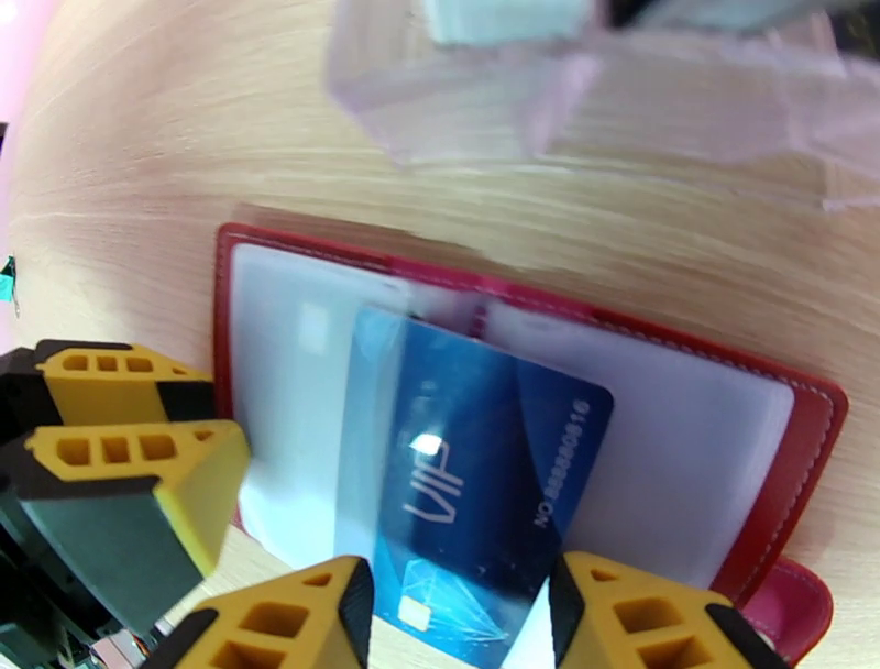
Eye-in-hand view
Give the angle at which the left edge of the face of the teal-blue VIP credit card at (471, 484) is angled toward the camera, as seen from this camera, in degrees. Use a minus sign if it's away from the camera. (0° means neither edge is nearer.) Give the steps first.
Normal (right, down, forward): x=-0.44, y=0.16, z=-0.88
Result: -25
